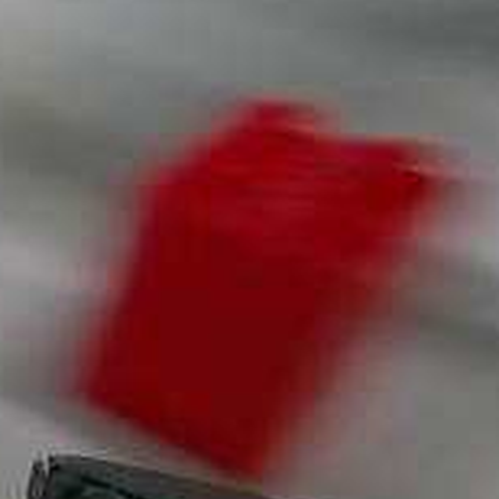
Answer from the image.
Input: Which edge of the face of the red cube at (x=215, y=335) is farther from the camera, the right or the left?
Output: left
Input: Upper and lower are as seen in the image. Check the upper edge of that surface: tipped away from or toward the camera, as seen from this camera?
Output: toward
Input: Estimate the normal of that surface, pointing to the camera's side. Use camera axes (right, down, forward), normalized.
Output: x=-0.29, y=0.27, z=-0.92
